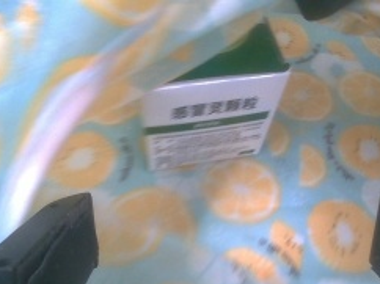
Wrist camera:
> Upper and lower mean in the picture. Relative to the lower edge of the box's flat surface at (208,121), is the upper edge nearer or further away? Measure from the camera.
nearer
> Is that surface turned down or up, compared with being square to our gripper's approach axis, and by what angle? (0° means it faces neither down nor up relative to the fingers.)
down by 43°
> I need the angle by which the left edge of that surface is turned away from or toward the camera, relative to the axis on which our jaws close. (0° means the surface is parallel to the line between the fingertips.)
toward by 14°
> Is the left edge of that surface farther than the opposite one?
no
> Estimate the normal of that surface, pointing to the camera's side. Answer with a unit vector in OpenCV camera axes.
(0.22, 0.77, -0.60)
